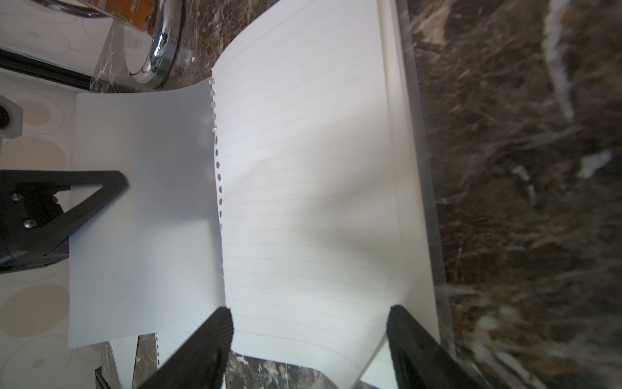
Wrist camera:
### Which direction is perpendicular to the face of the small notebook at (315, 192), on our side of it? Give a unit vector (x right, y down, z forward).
[-0.56, 0.04, -0.83]

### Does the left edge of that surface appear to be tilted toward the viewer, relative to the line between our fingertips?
no

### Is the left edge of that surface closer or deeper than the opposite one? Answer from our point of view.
deeper

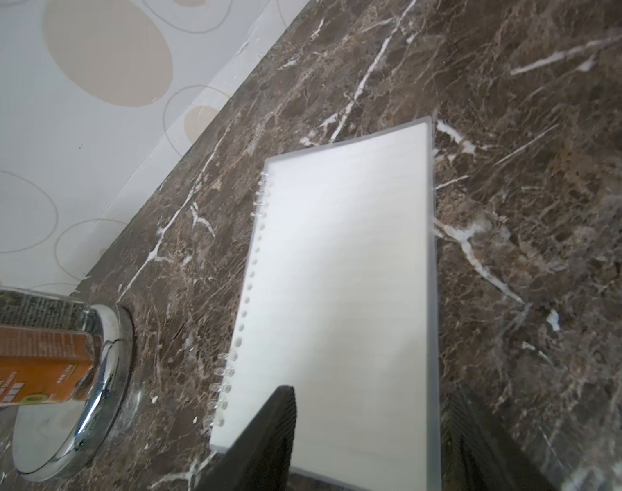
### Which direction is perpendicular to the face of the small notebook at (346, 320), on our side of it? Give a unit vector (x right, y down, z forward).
[-0.59, -0.35, -0.73]

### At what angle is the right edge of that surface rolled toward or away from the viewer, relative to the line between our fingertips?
24° toward the viewer

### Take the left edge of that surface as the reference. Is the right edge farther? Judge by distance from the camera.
no

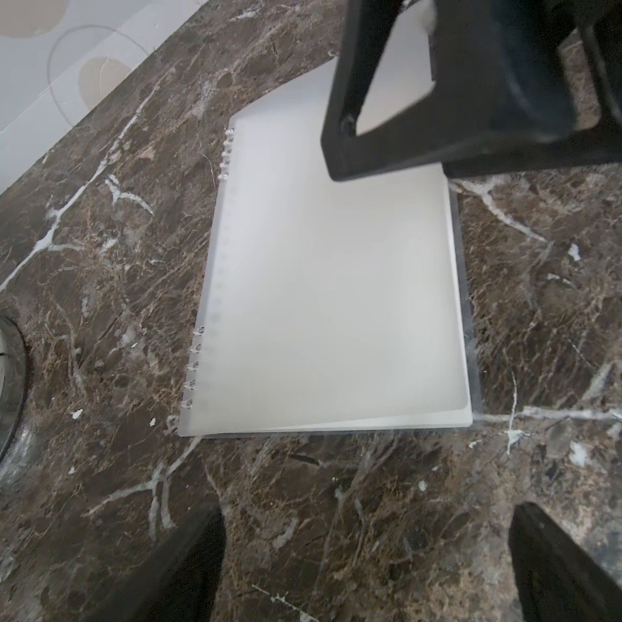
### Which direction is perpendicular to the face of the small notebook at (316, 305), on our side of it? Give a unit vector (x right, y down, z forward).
[-0.36, -0.38, -0.85]

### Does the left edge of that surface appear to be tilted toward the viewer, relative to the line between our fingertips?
no

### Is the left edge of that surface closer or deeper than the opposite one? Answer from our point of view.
deeper

